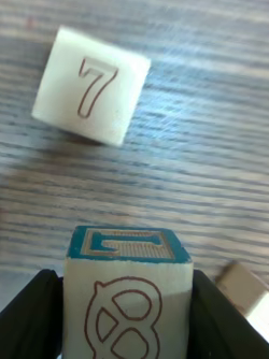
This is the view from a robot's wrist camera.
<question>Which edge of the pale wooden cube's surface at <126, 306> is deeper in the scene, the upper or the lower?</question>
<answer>lower</answer>
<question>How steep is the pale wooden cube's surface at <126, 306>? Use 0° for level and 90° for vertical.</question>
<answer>5 degrees</answer>
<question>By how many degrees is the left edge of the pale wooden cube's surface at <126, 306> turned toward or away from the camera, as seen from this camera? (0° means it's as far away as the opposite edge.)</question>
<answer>toward by 2 degrees</answer>
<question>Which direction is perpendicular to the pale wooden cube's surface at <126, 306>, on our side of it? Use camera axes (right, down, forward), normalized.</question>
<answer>(0.05, 0.11, -0.99)</answer>
